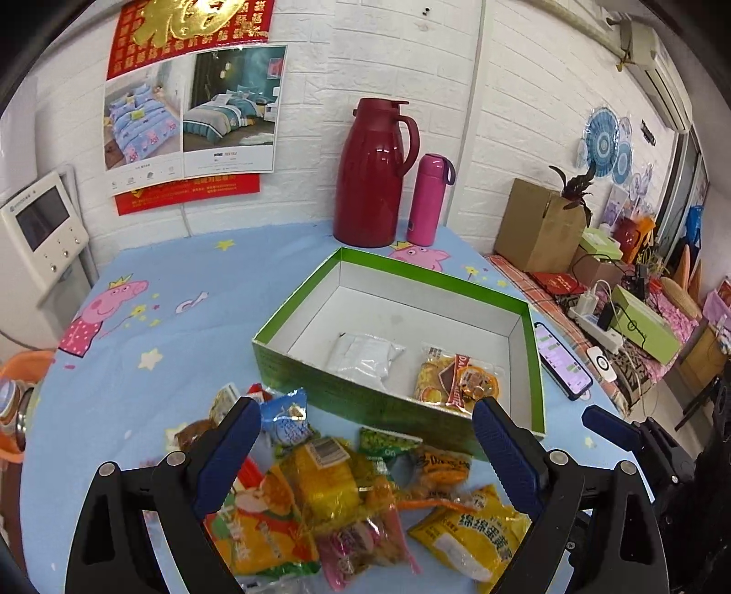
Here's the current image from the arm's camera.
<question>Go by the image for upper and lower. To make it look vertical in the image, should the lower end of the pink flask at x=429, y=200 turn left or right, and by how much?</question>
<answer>turn it right by 13 degrees</answer>
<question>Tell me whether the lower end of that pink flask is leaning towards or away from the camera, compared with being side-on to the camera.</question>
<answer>away</answer>
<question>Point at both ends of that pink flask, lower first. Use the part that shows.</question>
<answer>x=418, y=246 and x=439, y=154</answer>
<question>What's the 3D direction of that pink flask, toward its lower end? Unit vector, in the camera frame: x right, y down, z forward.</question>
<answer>(-0.12, 0.79, 0.60)</answer>
